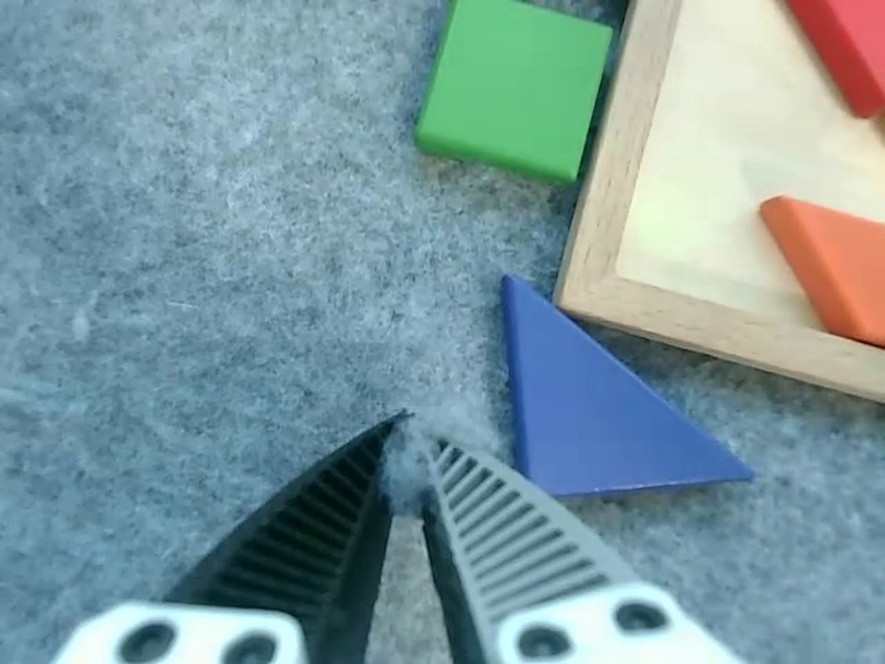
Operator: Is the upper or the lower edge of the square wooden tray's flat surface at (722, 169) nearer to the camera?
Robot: the lower edge
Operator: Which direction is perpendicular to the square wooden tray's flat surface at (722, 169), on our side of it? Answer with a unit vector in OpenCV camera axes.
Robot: x=0.01, y=-0.08, z=-1.00
